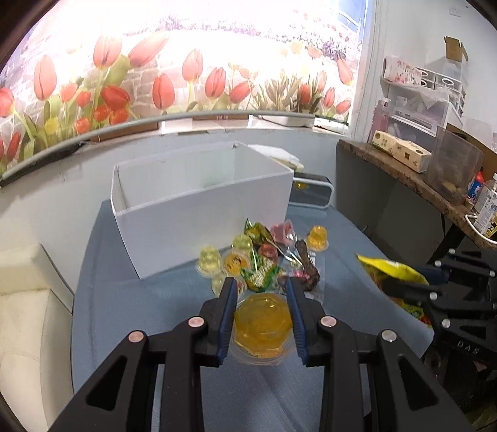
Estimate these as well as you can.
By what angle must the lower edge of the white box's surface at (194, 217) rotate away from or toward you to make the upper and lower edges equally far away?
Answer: Turn it toward me by 33°.
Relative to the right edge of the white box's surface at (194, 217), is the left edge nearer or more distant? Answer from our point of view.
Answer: Nearer.
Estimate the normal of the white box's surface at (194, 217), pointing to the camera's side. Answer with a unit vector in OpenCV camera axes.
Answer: [0.54, 0.51, -0.67]
